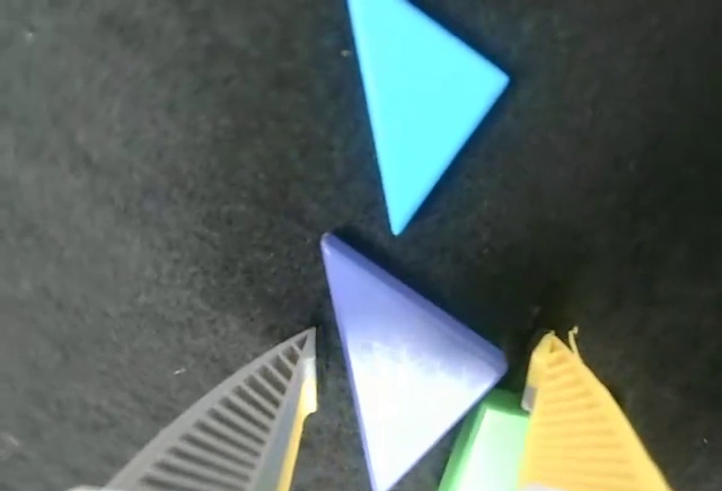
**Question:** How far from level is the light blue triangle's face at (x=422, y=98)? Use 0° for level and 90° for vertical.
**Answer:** 0°

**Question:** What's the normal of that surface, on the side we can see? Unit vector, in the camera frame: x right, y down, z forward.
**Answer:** [-0.07, 0.33, -0.94]

